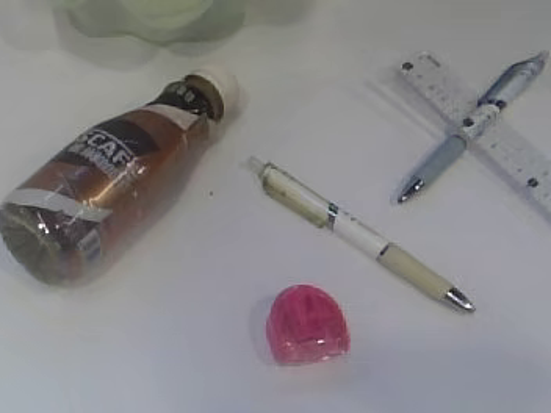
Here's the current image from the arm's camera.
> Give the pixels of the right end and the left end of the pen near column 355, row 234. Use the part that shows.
column 474, row 311 and column 246, row 163
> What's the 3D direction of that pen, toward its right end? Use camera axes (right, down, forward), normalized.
[0.79, 0.55, -0.28]
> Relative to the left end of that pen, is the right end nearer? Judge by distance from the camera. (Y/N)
Y
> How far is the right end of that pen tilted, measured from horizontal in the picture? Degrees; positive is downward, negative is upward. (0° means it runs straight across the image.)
33
